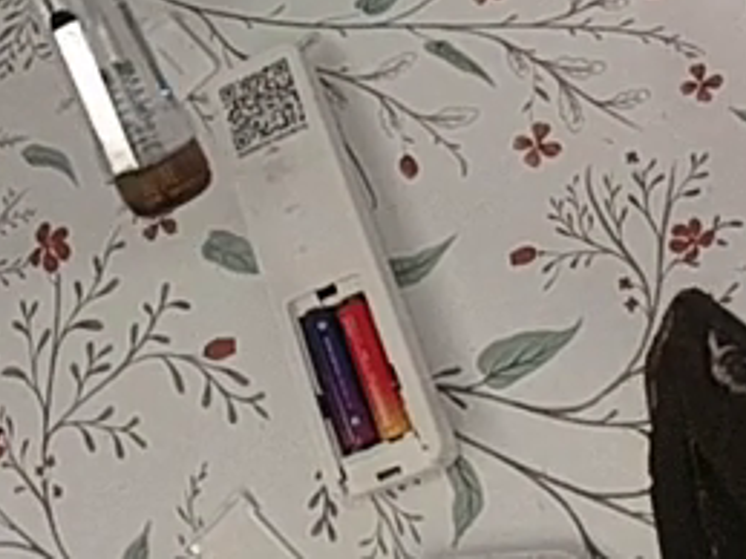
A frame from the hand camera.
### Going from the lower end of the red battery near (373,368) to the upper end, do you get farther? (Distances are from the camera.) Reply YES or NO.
YES

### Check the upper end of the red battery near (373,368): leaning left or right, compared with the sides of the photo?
Left.

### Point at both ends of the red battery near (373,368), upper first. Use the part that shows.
(347,299) and (399,438)

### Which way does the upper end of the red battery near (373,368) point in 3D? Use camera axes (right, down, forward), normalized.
[-0.34, -0.87, 0.35]

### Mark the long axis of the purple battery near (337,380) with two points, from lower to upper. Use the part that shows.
(361,451) and (314,310)

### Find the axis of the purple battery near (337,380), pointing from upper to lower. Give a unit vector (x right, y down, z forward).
[0.32, 0.88, -0.35]

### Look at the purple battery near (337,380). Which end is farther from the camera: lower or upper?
The upper end.

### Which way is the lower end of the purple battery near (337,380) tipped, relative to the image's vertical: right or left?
Right.

